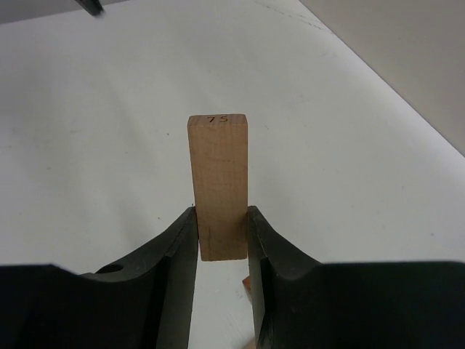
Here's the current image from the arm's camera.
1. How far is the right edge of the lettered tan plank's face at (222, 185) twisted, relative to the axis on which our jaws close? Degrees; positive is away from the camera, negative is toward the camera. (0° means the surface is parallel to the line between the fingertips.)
2
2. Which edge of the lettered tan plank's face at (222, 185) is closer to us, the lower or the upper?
Upper.
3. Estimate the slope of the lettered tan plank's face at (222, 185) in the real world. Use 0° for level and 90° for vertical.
57°.
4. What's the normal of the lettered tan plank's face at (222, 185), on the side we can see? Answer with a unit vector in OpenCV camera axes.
x=0.04, y=0.45, z=-0.89
